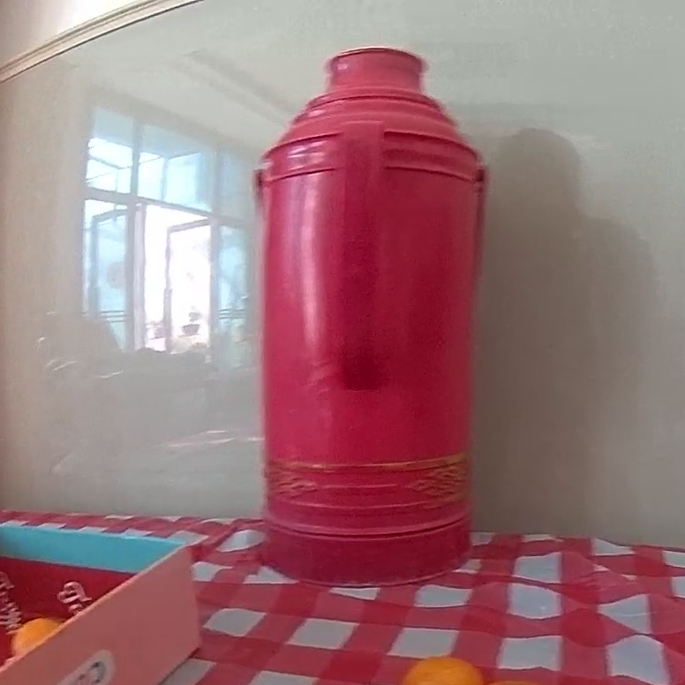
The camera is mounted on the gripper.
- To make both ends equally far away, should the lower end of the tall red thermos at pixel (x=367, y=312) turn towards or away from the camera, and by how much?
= Turn it towards the camera by 2°.
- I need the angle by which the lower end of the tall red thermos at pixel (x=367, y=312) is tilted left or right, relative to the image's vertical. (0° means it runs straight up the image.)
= Left by 2°.
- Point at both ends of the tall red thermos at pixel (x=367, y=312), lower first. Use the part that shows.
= (x=366, y=584) and (x=380, y=47)
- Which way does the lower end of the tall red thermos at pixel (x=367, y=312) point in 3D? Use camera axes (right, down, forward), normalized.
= (0.00, 1.00, 0.08)
